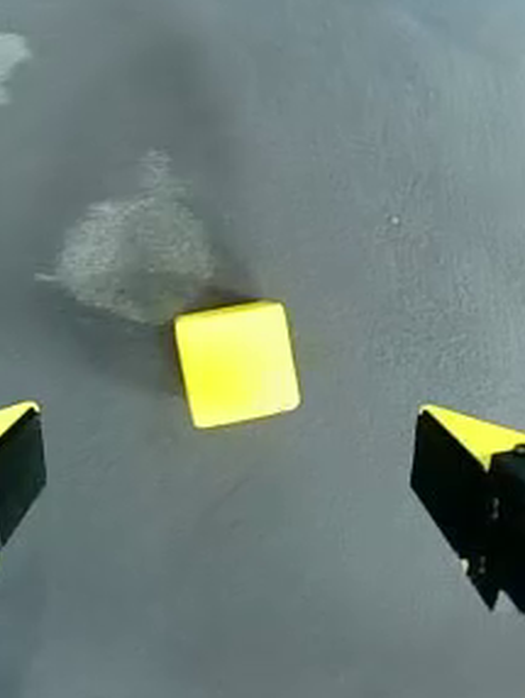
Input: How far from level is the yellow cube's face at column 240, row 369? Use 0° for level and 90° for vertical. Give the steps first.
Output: Normal (right, down, forward): x=0.13, y=0.10, z=-0.99
Up: x=0.17, y=0.11, z=-0.98
Result: 3°
